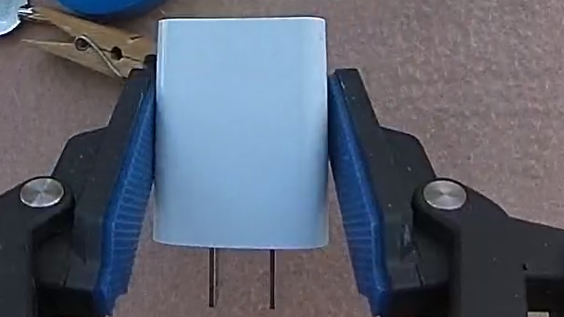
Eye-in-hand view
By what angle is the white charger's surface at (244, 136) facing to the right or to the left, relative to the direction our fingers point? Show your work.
Normal (right, down, forward): (-0.03, 0.10, -0.99)
Fingers: (-0.07, -0.60, 0.80)
Result: 7° to the left
